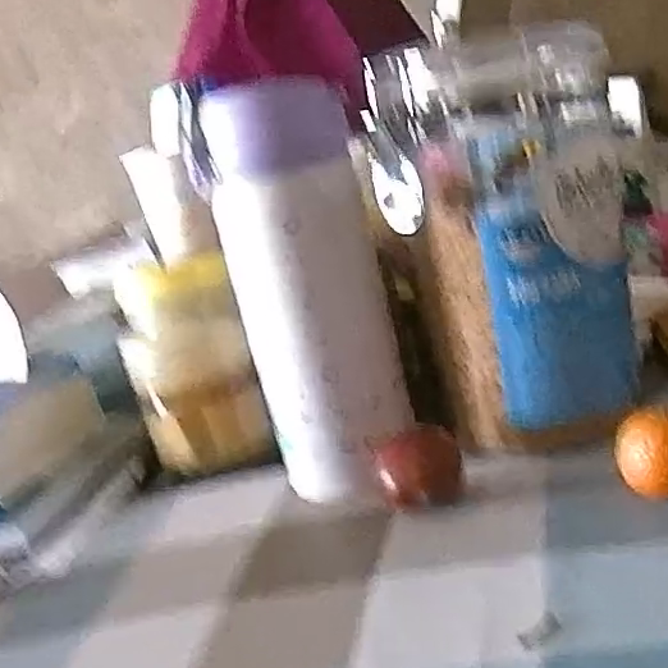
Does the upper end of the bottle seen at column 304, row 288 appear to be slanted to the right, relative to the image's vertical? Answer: No
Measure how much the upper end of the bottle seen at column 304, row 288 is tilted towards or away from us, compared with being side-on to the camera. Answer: 9 deg towards
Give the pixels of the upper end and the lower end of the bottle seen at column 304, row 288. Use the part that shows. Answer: column 256, row 79 and column 357, row 499
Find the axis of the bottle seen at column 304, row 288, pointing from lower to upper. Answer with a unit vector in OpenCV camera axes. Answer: [-0.24, -0.95, -0.20]
